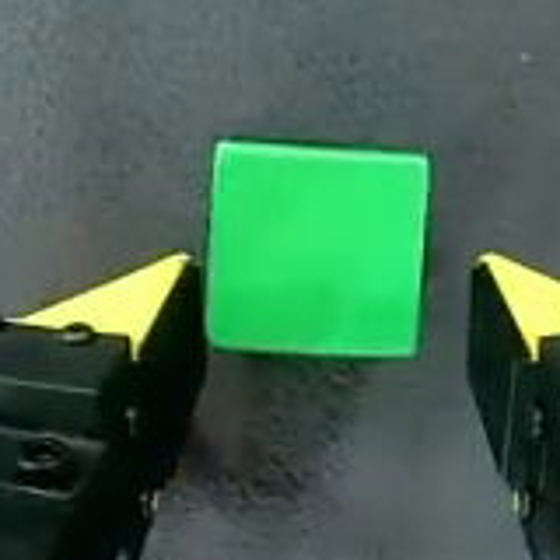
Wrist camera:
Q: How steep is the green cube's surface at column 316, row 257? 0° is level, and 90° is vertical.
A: 0 degrees
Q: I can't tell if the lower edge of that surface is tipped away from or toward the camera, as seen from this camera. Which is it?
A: away from the camera
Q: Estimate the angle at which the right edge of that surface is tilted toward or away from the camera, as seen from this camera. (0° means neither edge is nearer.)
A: away from the camera by 4 degrees
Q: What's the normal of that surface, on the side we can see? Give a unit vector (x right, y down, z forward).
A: [0.02, 0.18, -0.98]
